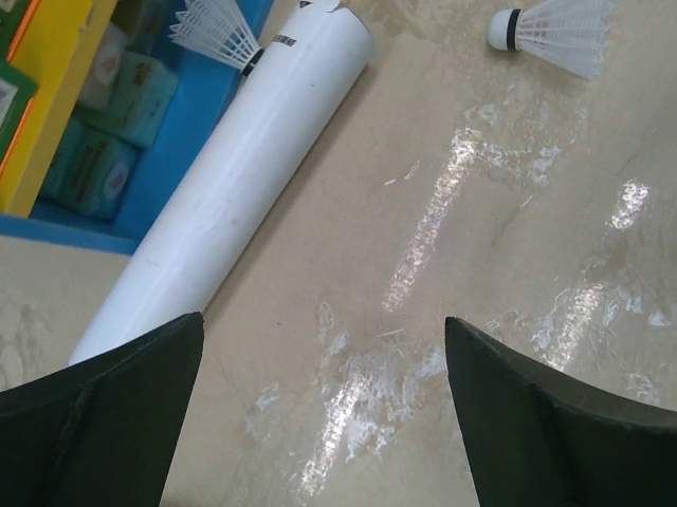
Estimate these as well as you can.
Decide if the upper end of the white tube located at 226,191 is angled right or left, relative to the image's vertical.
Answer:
Right.
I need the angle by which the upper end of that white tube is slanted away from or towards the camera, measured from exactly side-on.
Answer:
4° towards the camera.
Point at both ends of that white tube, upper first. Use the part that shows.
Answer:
351,12 and 98,377
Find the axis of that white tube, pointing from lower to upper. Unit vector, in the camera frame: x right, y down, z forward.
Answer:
(0.58, -0.82, -0.03)
